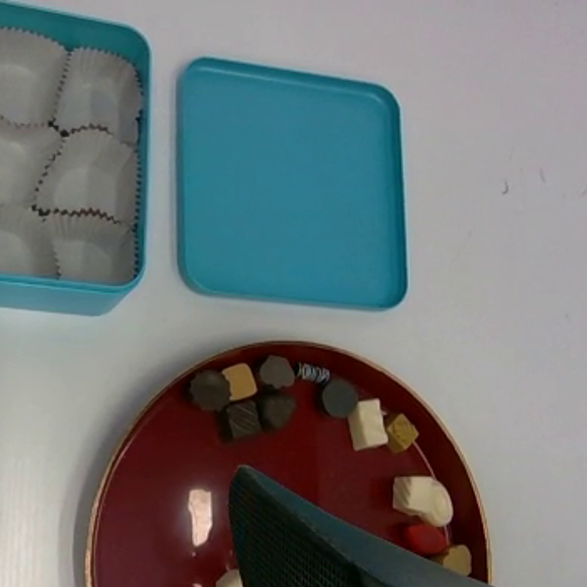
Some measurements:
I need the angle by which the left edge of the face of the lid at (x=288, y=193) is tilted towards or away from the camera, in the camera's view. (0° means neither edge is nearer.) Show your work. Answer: Normal (right, down, forward): [0.50, -0.28, -0.82]
Result: Towards the camera by 31°.
